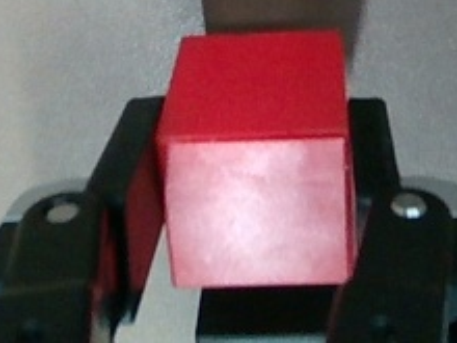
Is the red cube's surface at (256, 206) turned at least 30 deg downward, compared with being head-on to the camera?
yes
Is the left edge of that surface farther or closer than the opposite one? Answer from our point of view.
farther
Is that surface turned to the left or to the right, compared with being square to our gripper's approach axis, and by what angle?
4 deg left
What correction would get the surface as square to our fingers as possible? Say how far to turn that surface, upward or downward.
turn it 8 deg up
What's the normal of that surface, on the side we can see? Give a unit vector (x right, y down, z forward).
[-0.14, 0.59, -0.79]
